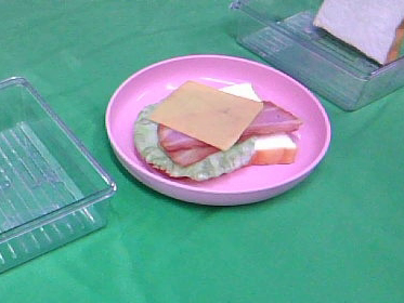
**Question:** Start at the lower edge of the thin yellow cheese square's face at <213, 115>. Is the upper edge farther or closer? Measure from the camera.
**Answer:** Farther.

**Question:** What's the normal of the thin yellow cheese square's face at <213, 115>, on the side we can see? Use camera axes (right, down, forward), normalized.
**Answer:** x=0.12, y=-0.73, z=-0.67

